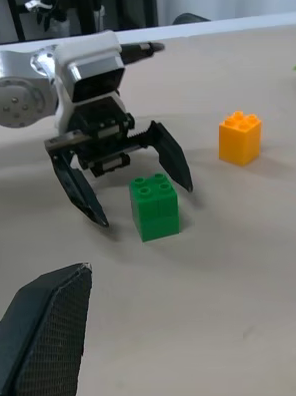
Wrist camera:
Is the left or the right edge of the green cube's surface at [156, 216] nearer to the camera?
the left edge
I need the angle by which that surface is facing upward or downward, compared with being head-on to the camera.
downward by 32 degrees
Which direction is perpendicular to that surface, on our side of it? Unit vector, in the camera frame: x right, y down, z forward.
(0.25, 0.47, -0.84)
